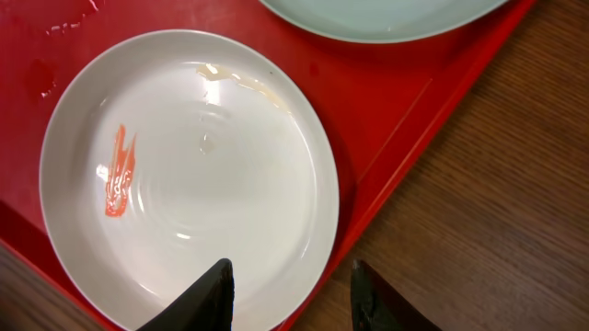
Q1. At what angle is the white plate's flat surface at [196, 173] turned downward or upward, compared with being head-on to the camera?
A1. 7° down

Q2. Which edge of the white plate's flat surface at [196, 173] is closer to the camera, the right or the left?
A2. Right

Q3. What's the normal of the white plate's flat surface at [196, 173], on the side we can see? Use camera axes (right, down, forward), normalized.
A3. x=-0.17, y=0.08, z=-0.98

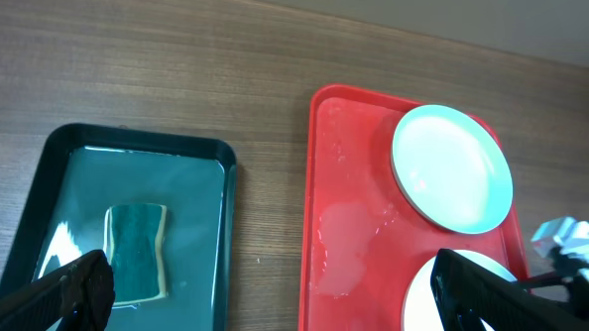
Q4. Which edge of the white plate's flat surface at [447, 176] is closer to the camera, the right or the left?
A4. Left

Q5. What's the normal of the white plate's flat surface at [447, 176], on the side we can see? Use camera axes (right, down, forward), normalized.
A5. x=0.29, y=-0.34, z=-0.90

